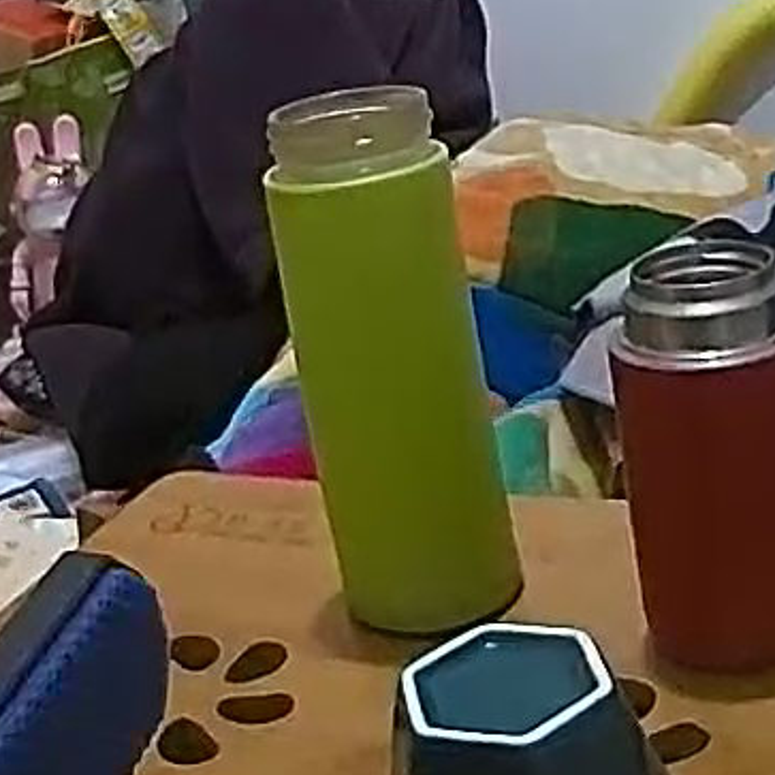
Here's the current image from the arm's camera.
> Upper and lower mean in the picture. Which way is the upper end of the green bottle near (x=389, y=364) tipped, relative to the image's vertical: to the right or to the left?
left
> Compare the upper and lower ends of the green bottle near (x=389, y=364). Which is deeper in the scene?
lower
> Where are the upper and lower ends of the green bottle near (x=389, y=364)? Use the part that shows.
(x=346, y=91) and (x=443, y=634)
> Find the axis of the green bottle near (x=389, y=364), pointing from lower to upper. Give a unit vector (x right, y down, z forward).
(-0.16, -0.92, -0.35)
